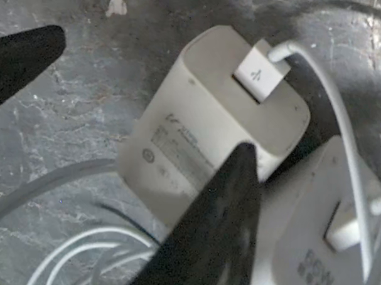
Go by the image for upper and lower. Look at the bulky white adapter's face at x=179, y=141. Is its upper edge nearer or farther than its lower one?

nearer

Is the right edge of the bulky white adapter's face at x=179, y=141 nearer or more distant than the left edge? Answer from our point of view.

nearer

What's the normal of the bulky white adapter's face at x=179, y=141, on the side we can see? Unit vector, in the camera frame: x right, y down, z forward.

[-0.61, 0.53, -0.59]

